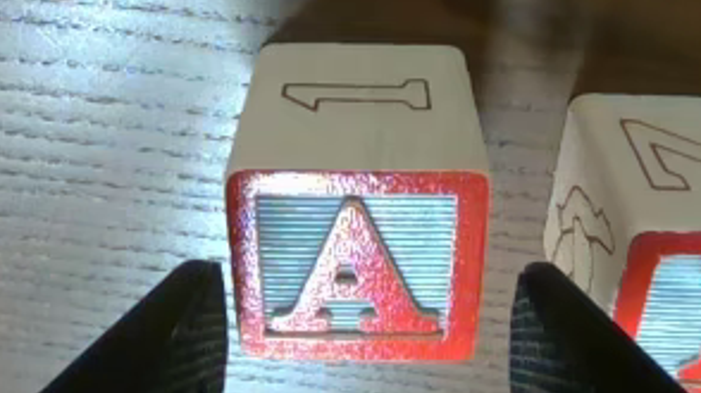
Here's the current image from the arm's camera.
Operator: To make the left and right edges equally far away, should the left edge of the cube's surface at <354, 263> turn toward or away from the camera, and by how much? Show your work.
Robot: Normal (right, down, forward): (0.00, 0.57, -0.82)
Result: Turn it away from the camera by 1 deg.
